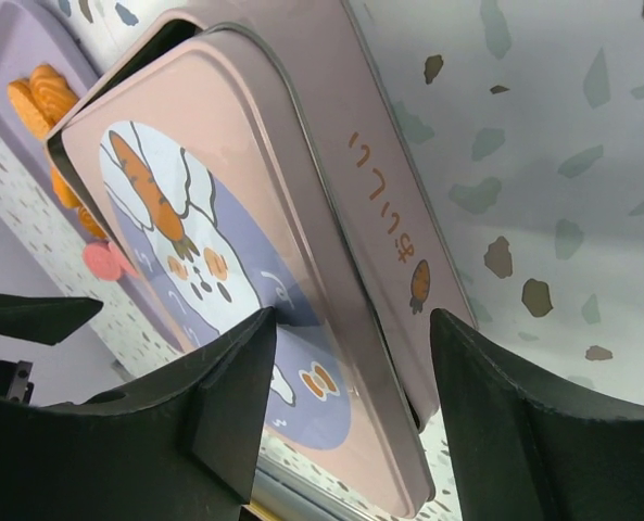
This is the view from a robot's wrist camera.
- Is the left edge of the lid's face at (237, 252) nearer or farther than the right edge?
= farther
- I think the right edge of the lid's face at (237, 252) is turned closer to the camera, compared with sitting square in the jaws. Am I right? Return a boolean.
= true
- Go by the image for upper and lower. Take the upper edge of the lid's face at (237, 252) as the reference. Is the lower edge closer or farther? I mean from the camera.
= farther
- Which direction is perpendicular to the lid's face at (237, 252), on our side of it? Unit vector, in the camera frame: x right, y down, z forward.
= (-0.67, 0.49, -0.56)
